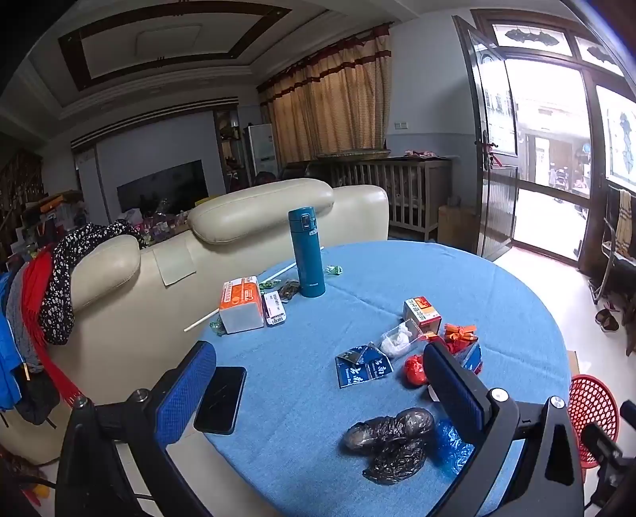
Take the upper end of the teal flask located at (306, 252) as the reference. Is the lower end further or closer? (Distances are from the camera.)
further
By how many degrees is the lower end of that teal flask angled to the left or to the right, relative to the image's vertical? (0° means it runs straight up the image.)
right by 8 deg
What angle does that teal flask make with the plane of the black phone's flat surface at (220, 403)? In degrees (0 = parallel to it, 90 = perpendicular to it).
89 deg
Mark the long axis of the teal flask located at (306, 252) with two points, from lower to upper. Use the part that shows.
(313, 297) and (300, 207)
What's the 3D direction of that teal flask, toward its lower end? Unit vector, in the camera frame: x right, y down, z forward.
(0.11, 0.90, 0.43)
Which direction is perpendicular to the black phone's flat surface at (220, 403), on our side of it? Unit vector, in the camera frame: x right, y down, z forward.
(-0.09, -0.91, -0.41)
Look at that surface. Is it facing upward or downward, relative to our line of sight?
up
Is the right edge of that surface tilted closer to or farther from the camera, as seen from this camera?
closer
